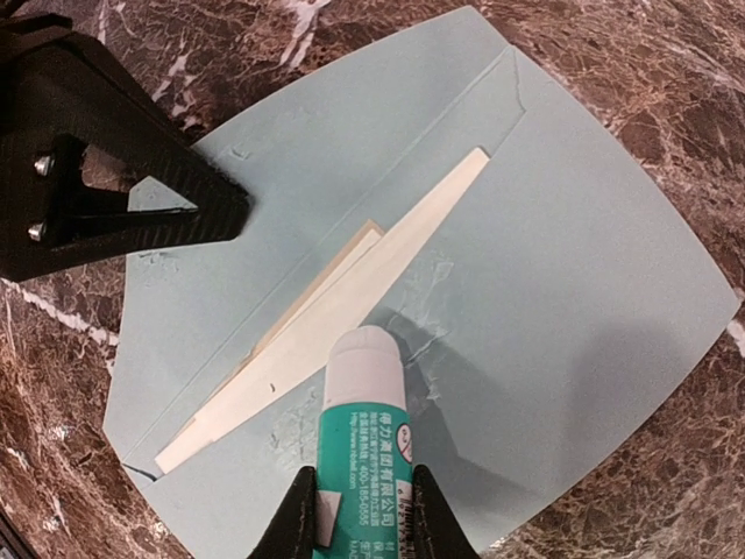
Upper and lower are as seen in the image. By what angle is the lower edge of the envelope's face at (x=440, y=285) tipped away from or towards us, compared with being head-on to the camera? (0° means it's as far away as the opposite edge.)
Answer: 0°
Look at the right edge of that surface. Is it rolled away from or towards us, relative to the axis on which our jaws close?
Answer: towards
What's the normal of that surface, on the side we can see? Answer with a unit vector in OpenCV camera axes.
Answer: [-0.21, -0.02, -0.98]
